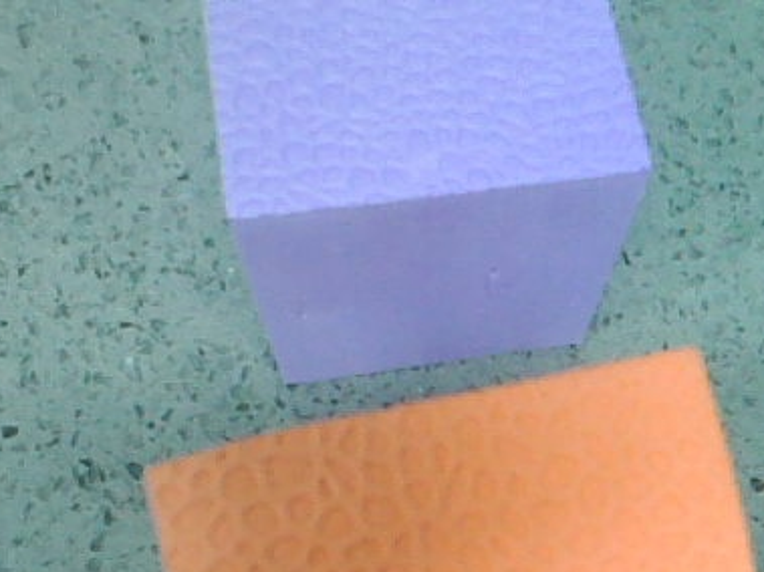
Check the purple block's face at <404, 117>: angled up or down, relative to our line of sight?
Up

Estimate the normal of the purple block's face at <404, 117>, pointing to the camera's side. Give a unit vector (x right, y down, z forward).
(-0.03, -0.46, -0.89)

